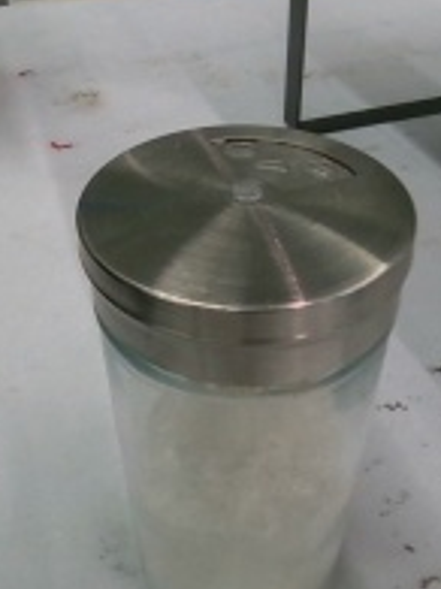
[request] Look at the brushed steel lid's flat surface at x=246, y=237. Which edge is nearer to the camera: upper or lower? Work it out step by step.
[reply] Normal (right, down, forward): (0.00, -0.77, -0.63)
Result: The lower edge.
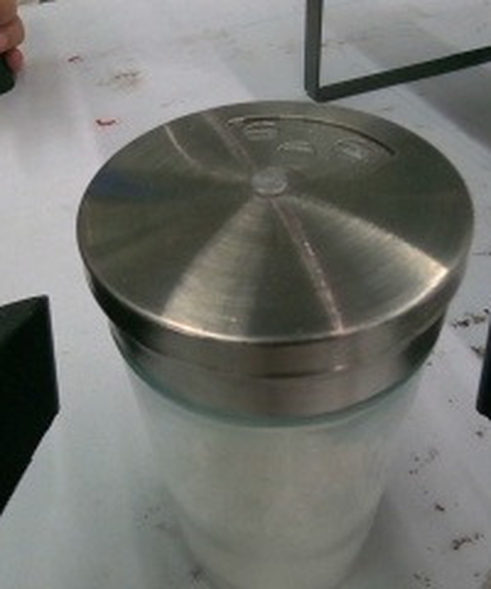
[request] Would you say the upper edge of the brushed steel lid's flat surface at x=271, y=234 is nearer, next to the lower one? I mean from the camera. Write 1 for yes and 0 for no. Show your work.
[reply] Normal (right, down, forward): (-0.04, -0.69, -0.72)
Result: 0
